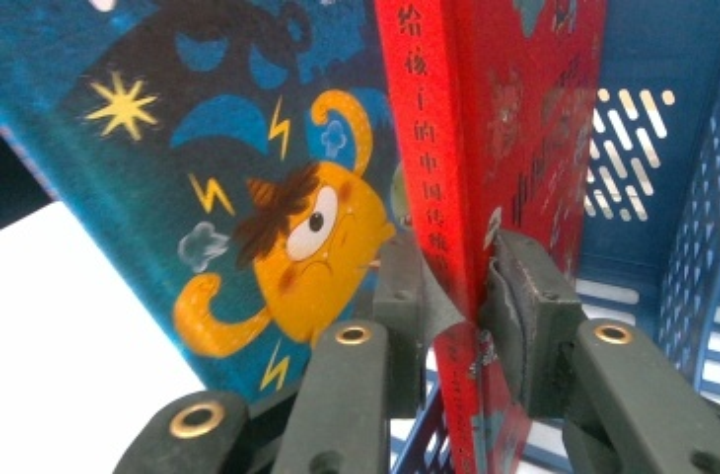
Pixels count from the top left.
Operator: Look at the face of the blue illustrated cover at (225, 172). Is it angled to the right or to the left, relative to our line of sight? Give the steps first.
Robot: Normal (right, down, forward): (0.76, 0.16, -0.63)
Result: To the right
